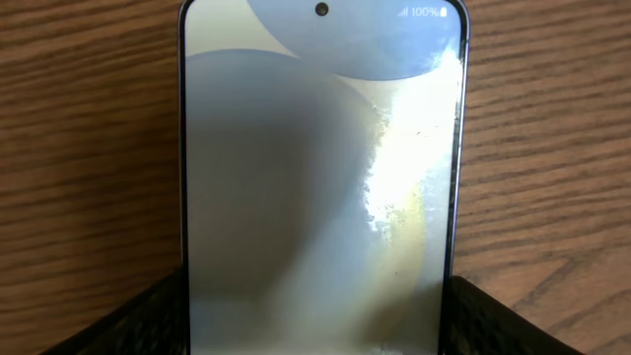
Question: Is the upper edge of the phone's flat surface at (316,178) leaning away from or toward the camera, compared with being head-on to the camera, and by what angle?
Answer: 8 deg toward

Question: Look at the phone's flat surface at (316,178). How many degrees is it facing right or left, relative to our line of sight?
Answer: 0 deg

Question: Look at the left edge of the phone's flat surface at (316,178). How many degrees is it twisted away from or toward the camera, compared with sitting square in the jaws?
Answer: 0 deg

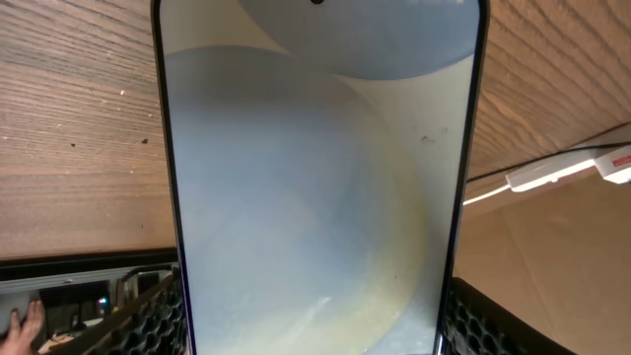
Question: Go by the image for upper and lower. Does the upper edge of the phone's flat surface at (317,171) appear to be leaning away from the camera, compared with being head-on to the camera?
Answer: no

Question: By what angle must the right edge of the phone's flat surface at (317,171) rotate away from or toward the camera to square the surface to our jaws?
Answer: turn it 2 deg toward the camera

